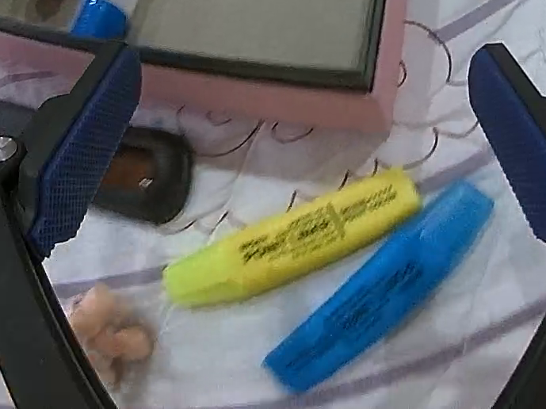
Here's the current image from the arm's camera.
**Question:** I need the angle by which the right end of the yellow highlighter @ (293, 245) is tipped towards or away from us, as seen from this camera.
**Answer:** Towards by 10°.

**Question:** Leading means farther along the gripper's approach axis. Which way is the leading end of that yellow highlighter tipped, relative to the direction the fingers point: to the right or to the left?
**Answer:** Right.

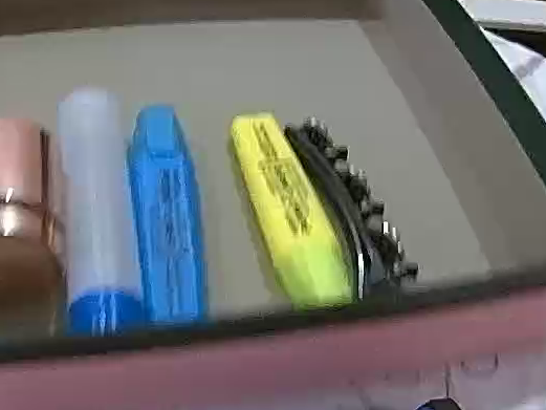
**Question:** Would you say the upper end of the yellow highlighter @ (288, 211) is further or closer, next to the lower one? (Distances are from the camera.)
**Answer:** Further.

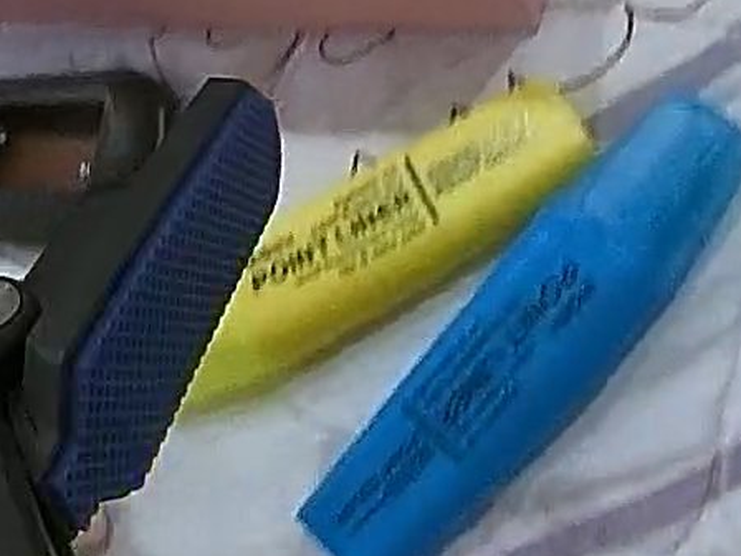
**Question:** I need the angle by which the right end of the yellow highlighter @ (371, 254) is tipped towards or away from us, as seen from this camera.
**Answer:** Towards by 13°.

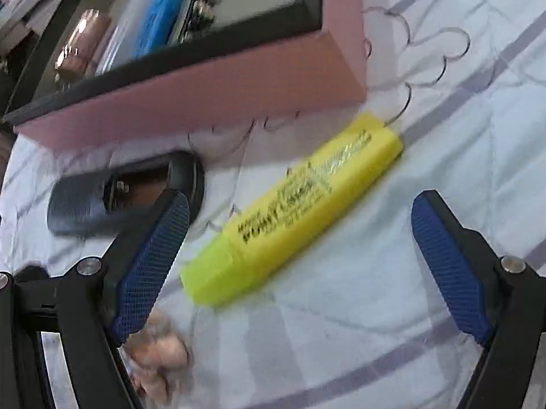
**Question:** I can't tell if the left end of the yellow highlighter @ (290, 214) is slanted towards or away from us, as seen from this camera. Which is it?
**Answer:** Away.

